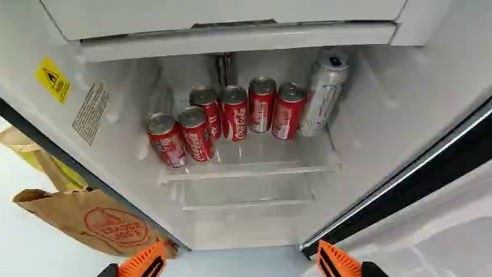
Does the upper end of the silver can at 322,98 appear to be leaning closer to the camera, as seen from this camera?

yes

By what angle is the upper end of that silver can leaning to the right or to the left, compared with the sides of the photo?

to the right by 18 degrees

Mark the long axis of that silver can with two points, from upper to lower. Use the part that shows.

337,52 and 309,136

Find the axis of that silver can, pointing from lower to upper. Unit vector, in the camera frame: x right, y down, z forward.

(-0.02, -0.75, -0.66)

